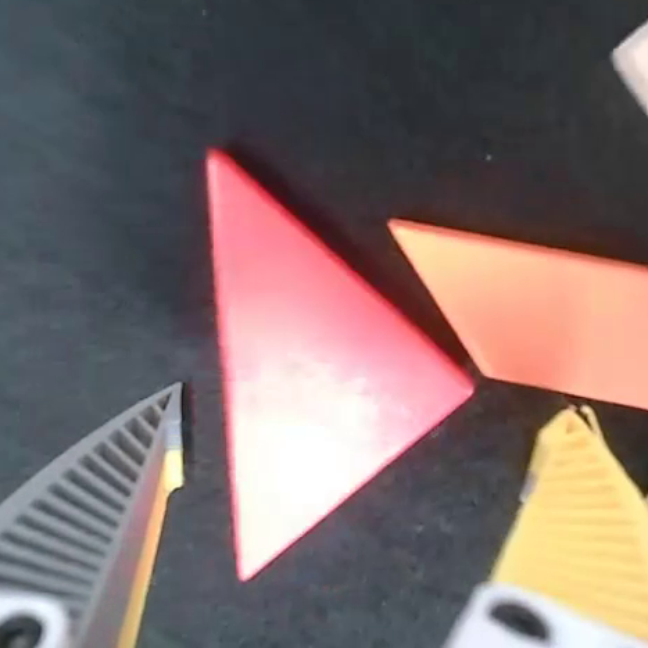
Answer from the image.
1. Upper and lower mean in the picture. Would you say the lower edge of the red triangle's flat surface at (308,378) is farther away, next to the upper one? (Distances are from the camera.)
Yes.
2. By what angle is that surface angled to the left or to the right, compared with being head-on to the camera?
Right by 1 deg.
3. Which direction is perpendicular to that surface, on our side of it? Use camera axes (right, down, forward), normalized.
(0.04, 0.34, -0.94)
